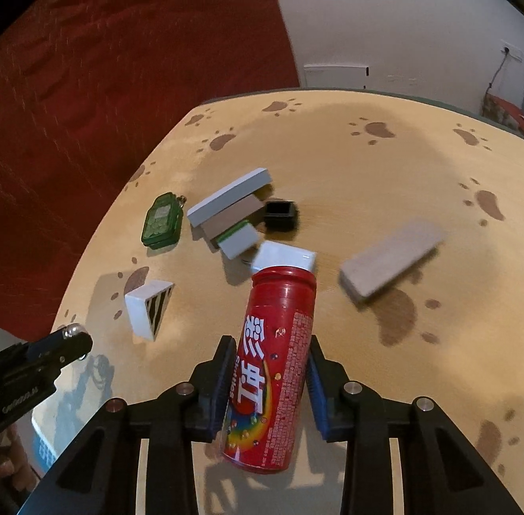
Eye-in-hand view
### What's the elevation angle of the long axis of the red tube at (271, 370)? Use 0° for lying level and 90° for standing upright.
4 degrees

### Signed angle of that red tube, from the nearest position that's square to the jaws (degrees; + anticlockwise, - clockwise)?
-12

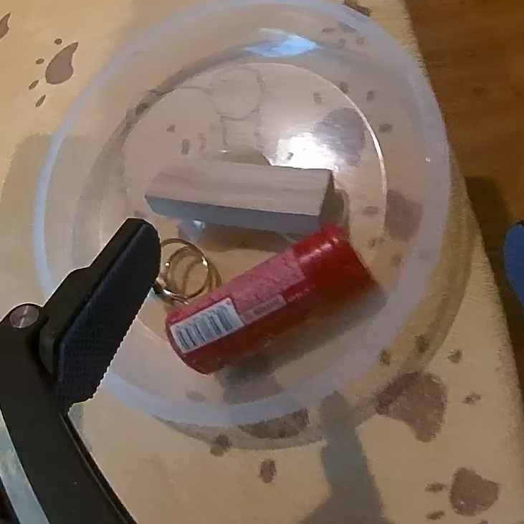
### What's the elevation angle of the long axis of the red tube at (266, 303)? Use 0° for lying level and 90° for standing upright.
1 degree

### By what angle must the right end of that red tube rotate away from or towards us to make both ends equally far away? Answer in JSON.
{"turn": "away", "degrees": 17}

